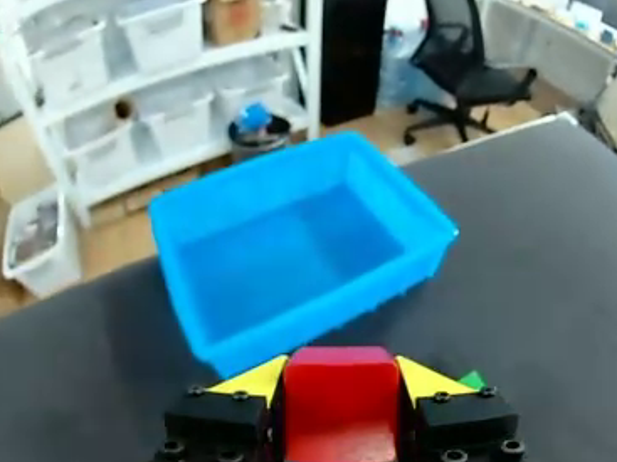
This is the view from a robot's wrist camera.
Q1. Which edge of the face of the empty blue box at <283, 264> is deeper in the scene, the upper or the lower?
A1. The upper edge.

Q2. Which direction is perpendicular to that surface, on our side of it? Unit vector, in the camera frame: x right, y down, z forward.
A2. x=0.01, y=-0.63, z=-0.77

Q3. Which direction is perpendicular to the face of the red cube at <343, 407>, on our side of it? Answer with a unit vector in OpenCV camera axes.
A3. x=-0.07, y=-0.24, z=-0.97

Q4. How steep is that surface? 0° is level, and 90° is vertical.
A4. 27 degrees.

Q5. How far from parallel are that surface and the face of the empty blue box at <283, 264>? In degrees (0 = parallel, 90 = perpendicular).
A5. 26 degrees.

